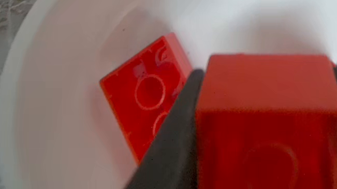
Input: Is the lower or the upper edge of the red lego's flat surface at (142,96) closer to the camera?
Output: The upper edge
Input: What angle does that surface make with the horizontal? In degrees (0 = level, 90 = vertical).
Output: 4°
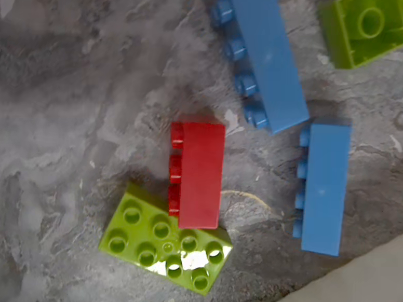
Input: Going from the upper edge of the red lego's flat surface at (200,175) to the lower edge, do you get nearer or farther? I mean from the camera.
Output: Farther
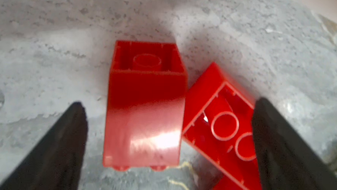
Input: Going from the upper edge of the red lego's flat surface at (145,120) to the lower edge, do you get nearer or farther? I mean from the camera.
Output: Farther
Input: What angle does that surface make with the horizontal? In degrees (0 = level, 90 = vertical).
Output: 1°
